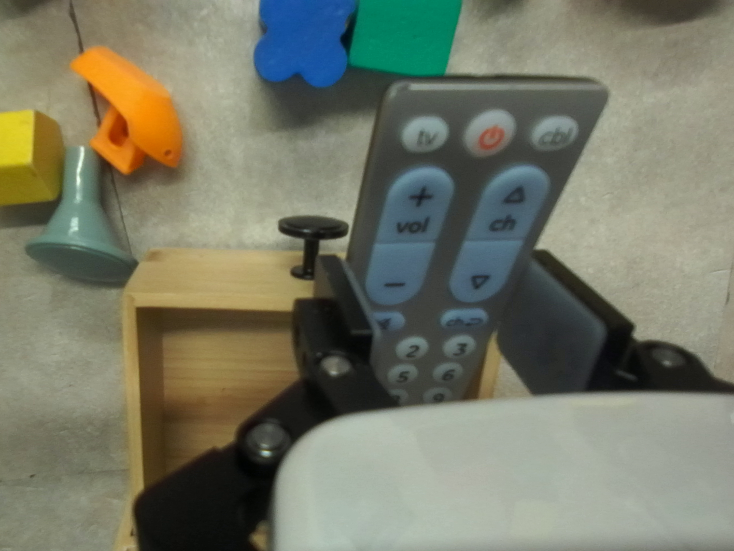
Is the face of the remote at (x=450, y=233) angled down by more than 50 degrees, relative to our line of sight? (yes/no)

No.

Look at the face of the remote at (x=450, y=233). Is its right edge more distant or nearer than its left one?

More distant.

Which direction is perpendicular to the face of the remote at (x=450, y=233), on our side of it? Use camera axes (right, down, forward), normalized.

(0.23, 0.62, -0.75)

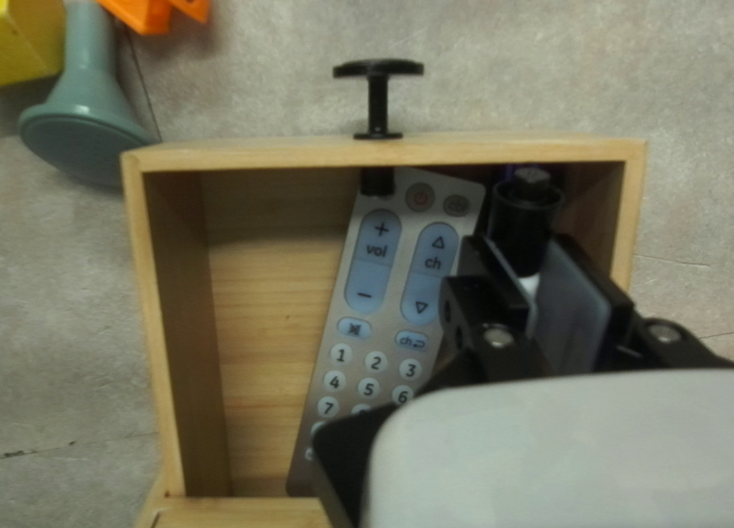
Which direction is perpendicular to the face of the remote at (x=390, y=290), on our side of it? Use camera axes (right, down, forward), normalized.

(0.02, 0.26, -0.97)

